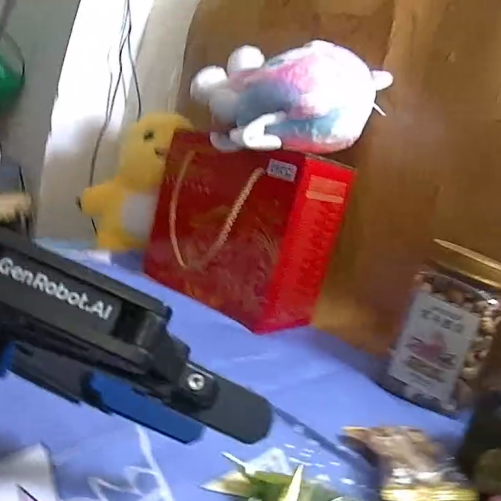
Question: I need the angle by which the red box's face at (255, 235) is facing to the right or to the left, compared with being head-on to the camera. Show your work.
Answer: Normal (right, down, forward): x=-0.63, y=0.00, z=-0.78
Result: 38 degrees left

